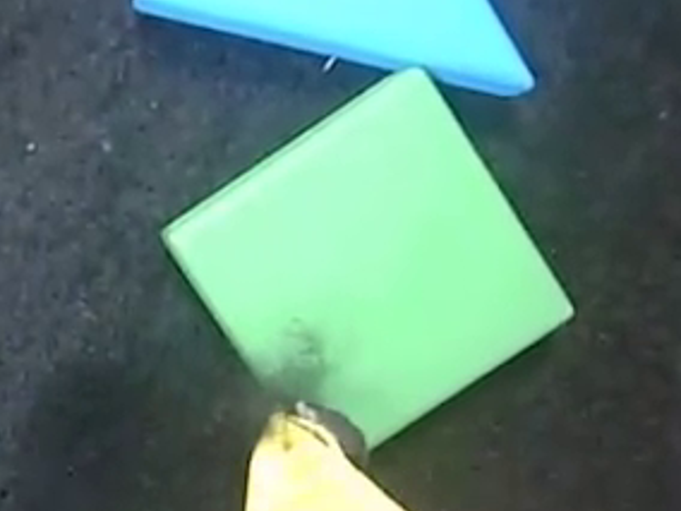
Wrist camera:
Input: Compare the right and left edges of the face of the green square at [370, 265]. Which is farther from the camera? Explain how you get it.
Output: Normal (right, down, forward): [0.24, 0.08, -0.97]
Result: The right edge
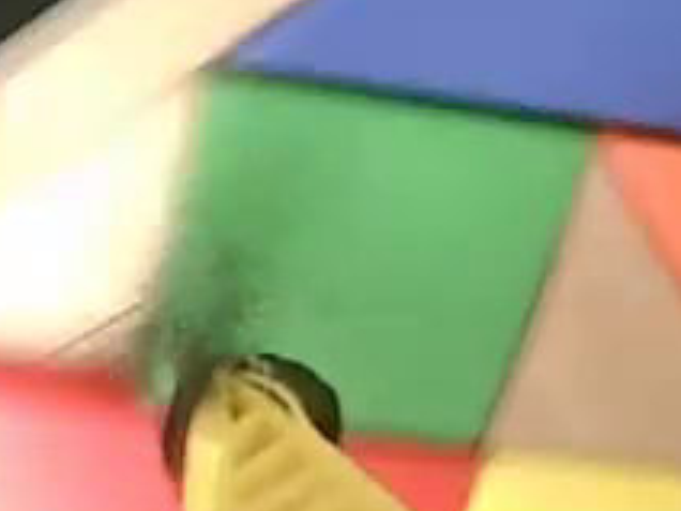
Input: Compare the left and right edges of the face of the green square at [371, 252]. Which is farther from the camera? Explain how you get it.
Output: Normal (right, down, forward): [0.19, 0.52, -0.83]
Result: The right edge
